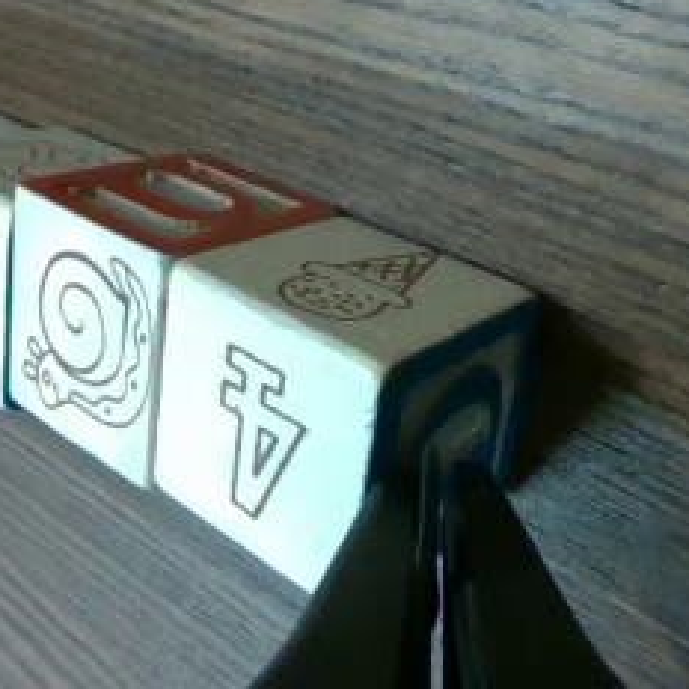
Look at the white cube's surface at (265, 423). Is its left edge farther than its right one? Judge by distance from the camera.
Yes
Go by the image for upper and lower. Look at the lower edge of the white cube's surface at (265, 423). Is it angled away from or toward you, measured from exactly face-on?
Away
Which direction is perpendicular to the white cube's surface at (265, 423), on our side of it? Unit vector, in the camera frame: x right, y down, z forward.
[-0.62, 0.25, -0.74]
